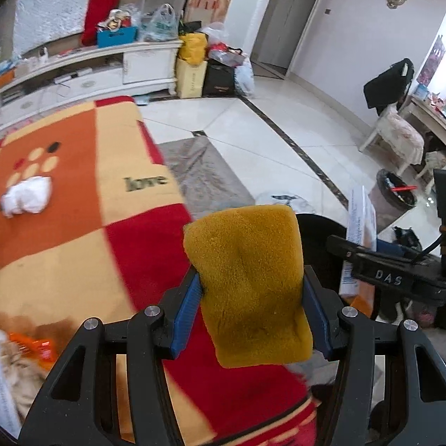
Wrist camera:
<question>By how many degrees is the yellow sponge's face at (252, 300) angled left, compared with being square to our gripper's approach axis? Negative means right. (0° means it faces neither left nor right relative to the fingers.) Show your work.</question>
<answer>Normal (right, down, forward): x=-0.14, y=0.07, z=-0.99
Fingers: x=0.11, y=-0.28, z=0.95
Result: 2</answer>
